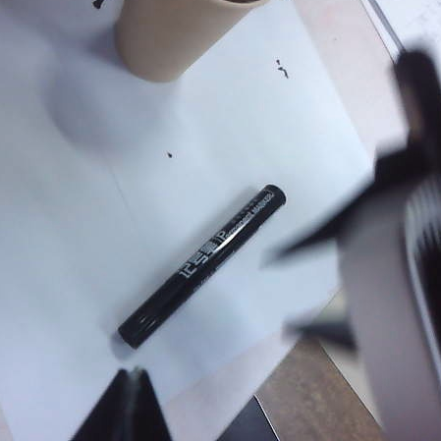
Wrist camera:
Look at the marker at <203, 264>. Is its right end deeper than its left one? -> yes
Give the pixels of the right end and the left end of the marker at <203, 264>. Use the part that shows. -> <281, 190> and <123, 339>
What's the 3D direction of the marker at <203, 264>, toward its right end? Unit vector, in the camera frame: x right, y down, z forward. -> x=0.64, y=-0.58, z=0.50
